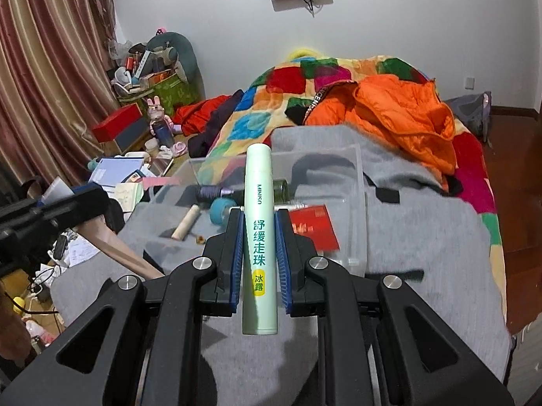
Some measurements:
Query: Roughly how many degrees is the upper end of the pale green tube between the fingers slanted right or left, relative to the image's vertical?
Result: 0 deg
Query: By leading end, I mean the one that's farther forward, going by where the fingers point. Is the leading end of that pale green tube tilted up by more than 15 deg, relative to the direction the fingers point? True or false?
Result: true
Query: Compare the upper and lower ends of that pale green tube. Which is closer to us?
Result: lower
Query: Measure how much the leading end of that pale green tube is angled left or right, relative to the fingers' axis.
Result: 0 deg
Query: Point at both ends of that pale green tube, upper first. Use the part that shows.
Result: column 260, row 143 and column 261, row 334
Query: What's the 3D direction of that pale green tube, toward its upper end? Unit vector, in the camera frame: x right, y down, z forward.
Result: (-0.03, -0.85, 0.53)
